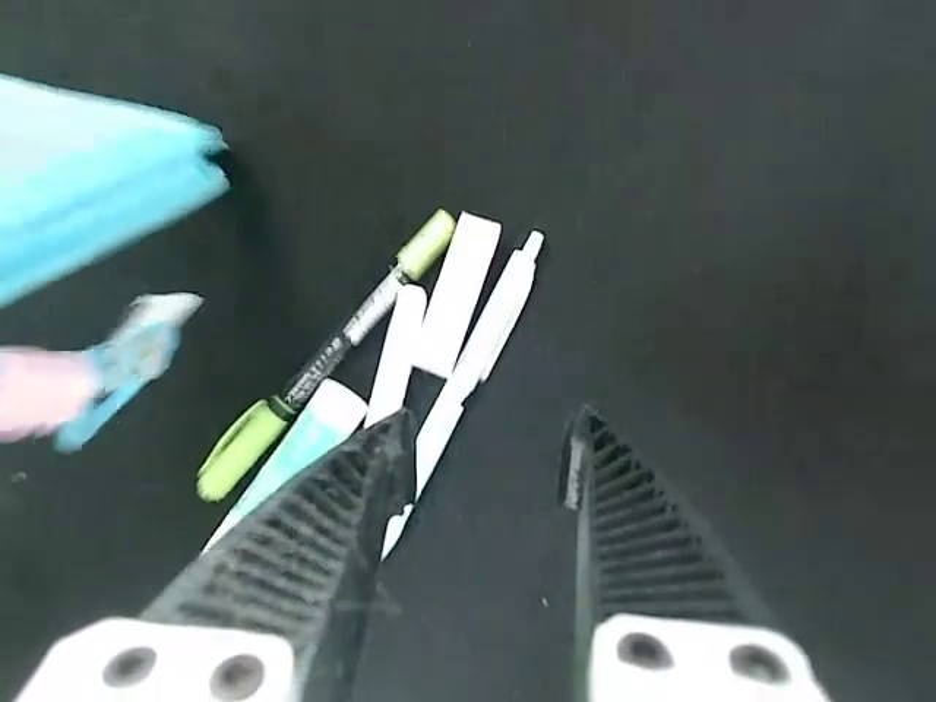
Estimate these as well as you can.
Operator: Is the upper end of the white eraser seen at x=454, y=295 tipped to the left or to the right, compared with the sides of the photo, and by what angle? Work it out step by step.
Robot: Ends: upper x=481, y=217; lower x=428, y=372
Result: 19 deg to the right
